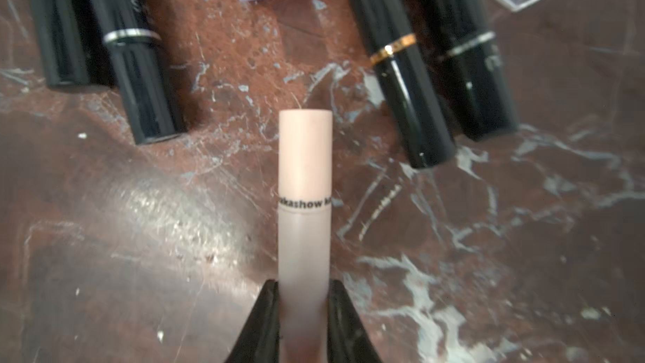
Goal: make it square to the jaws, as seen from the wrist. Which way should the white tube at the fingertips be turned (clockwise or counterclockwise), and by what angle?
0°

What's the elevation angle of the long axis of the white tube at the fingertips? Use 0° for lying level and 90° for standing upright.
1°

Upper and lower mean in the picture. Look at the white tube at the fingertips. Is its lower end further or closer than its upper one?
Further

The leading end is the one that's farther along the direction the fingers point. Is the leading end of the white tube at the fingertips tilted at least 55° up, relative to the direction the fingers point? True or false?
True

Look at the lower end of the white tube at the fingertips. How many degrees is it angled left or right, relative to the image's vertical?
0°

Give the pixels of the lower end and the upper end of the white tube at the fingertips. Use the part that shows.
(302, 362) and (303, 109)

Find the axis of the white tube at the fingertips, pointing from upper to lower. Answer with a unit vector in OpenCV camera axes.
x=-0.02, y=0.98, z=0.21

